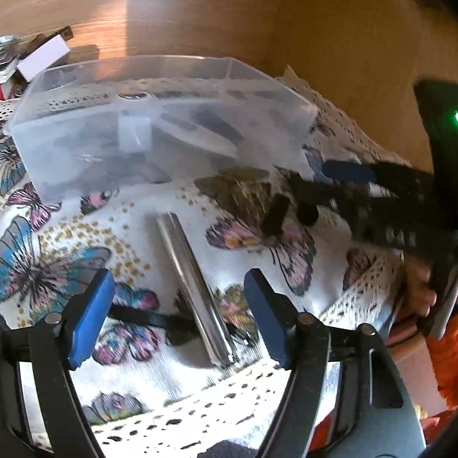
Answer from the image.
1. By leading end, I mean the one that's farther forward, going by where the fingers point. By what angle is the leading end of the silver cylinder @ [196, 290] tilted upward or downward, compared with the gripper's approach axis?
Up by 34°.
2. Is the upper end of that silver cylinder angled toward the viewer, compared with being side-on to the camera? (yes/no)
No.
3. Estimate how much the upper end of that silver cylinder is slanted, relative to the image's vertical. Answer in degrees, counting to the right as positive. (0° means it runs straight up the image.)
-23
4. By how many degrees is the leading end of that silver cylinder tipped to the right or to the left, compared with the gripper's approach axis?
Left by 23°.
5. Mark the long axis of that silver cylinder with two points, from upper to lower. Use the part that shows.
[164, 213] and [229, 365]
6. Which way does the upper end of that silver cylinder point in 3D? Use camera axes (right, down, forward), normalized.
[-0.45, -0.76, 0.47]
